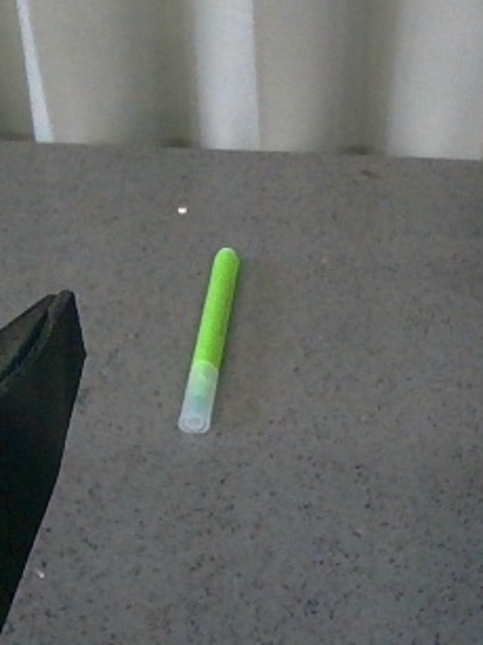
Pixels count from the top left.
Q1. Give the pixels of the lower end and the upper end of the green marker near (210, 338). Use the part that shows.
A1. (192, 433) and (228, 248)

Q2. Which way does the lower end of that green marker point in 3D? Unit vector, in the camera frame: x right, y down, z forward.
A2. [-0.11, 0.71, -0.70]

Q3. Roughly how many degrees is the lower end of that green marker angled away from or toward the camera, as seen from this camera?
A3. 44° toward the camera

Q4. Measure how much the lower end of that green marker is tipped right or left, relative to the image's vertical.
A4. 11° left

